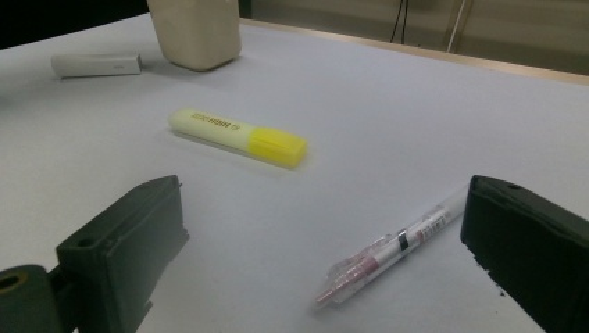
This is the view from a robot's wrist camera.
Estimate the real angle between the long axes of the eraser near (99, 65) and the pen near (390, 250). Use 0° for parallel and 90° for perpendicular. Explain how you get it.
Ends: right (141, 65); left (51, 65)
Axis, left to right (right, down, forward): [0.99, -0.04, 0.13]
Other ends: right (474, 193); left (310, 304)
Other axis, left to right: [0.84, -0.38, 0.38]
Result: 26 degrees
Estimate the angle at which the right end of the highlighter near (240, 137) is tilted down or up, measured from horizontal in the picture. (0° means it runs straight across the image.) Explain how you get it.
Ends: right (305, 156); left (170, 117)
Result: down by 16 degrees
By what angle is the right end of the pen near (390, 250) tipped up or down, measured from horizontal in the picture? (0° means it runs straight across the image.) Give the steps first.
Ends: right (474, 193); left (310, 304)
Result: up by 34 degrees
